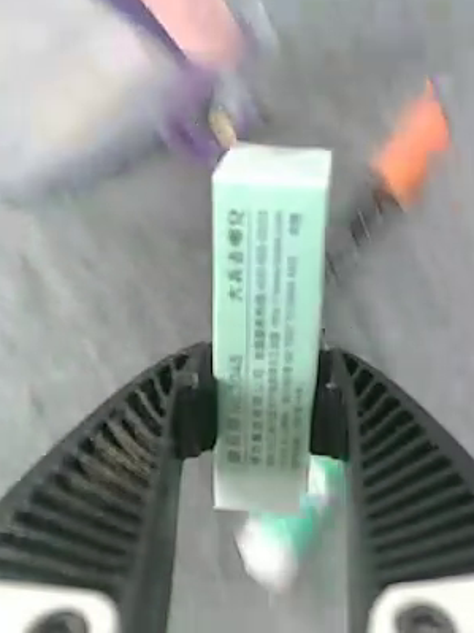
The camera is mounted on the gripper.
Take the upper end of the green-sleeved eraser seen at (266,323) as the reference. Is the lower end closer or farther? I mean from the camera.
Farther
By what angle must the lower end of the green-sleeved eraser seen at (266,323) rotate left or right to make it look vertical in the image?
Turn it 2° right
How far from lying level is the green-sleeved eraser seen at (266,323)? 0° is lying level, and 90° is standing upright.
39°
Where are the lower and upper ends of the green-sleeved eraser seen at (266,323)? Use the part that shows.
(260,511) and (270,145)
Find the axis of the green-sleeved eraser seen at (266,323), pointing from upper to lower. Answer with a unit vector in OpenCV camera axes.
[0.00, 0.87, 0.49]
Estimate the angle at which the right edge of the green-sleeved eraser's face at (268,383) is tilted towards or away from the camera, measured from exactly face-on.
7° towards
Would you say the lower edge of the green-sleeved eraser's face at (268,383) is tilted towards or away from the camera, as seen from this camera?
Away
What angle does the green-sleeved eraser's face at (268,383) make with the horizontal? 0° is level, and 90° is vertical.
39°
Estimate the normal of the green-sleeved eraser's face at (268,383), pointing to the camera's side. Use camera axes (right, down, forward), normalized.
[-0.14, 0.46, -0.88]
